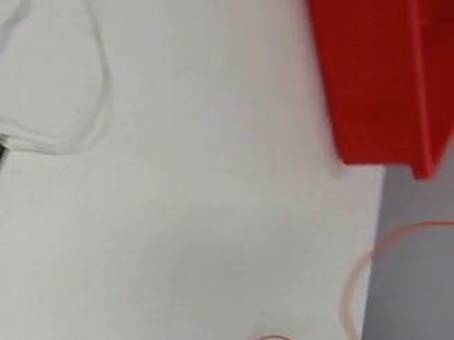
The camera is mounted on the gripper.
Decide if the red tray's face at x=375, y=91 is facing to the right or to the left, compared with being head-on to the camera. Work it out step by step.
Normal (right, down, forward): [-0.52, 0.60, -0.61]
Result: to the left
